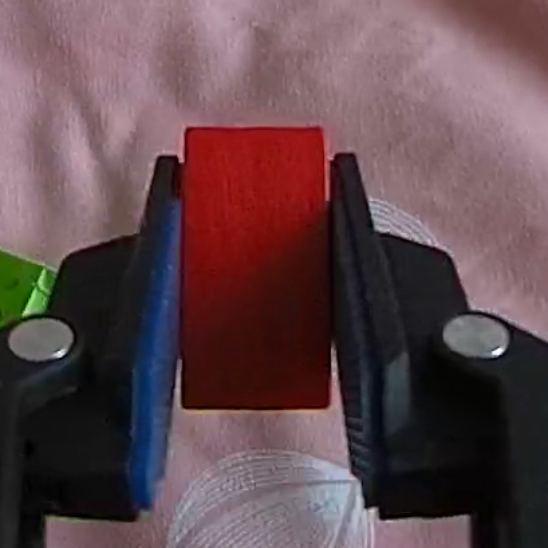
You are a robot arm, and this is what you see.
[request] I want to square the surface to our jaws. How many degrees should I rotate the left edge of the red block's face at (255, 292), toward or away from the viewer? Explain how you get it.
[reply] Normal (right, down, forward): (-0.01, 0.04, -1.00)
Line between the fingertips: (1.00, 0.00, 0.03)
Result: Turn it 3 degrees toward the viewer.
